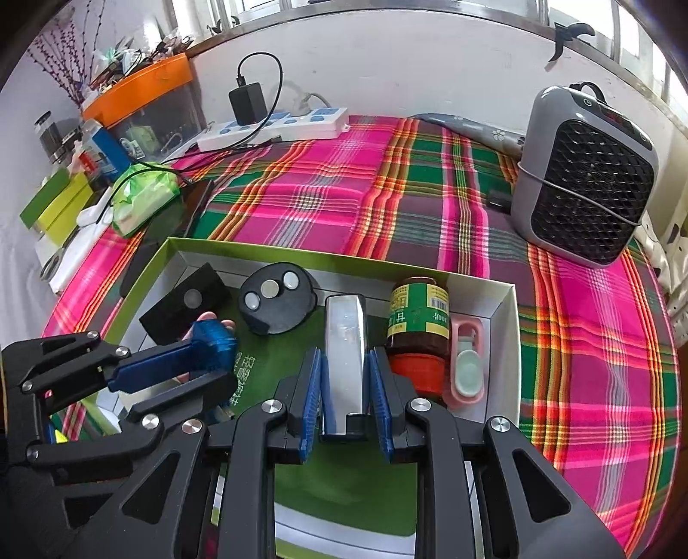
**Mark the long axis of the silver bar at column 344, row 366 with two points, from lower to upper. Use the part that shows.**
column 345, row 438 and column 343, row 294

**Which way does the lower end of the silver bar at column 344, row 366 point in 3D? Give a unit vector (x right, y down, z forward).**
(0.01, 0.76, -0.65)

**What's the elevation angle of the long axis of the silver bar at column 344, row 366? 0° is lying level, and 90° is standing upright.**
3°

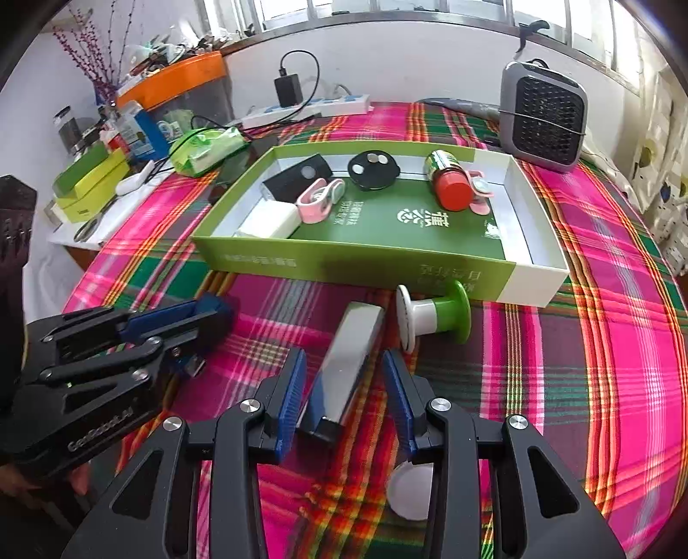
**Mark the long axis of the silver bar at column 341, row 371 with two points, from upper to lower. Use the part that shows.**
column 366, row 302 and column 316, row 439

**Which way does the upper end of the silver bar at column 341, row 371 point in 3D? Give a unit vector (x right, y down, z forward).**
(0.32, -0.75, 0.58)

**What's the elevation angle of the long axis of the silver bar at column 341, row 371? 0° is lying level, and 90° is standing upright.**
1°

